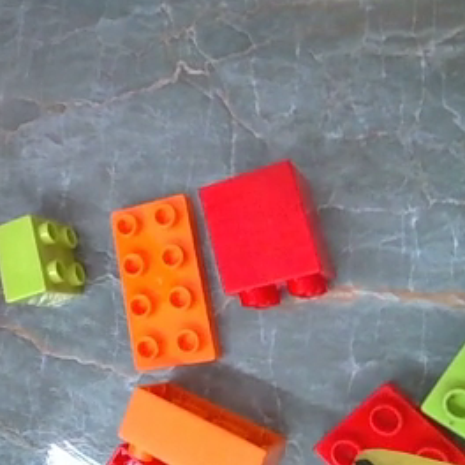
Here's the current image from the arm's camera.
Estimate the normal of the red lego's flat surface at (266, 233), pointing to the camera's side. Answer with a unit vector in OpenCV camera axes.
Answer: [-0.28, -0.13, -0.95]
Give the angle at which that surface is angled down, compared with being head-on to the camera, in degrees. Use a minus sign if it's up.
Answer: -8
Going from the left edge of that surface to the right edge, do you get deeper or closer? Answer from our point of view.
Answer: closer
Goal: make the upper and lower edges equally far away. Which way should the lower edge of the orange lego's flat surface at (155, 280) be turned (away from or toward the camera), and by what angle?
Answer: turn it 5 degrees away from the camera
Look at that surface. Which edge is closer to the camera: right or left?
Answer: right
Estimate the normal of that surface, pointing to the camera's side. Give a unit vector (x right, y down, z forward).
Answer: [-0.24, -0.14, -0.96]
